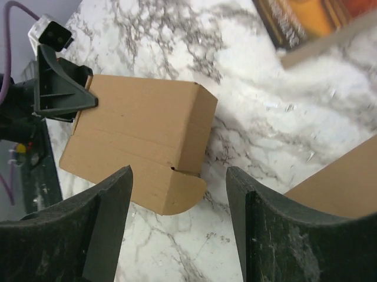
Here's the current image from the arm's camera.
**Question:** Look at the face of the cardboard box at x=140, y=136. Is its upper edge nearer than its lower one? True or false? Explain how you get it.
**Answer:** Normal (right, down, forward): (-0.47, -0.19, -0.86)
Result: false

